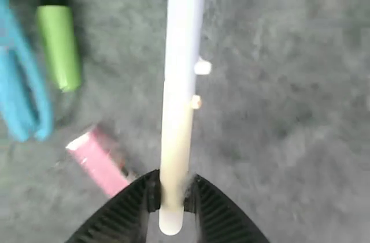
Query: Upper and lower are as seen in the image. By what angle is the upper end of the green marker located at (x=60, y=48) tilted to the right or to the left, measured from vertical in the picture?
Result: 11 deg left
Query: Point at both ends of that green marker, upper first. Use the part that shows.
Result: (x=51, y=0) and (x=69, y=91)
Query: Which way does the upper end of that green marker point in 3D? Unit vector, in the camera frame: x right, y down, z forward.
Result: x=0.00, y=-0.93, z=-0.38
